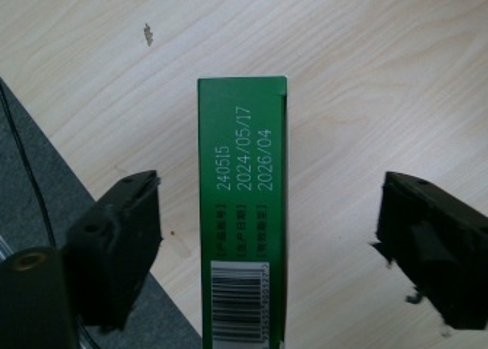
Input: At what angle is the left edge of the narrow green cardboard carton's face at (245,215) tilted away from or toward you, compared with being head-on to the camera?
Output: 5° away from me
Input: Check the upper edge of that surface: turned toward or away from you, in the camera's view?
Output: toward me
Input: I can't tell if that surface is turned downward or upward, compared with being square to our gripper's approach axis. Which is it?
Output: upward
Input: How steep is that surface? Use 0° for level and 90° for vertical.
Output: 3°
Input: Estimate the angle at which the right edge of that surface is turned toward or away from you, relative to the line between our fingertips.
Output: 6° toward me
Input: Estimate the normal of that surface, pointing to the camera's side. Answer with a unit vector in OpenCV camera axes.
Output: (-0.09, 0.10, -0.99)
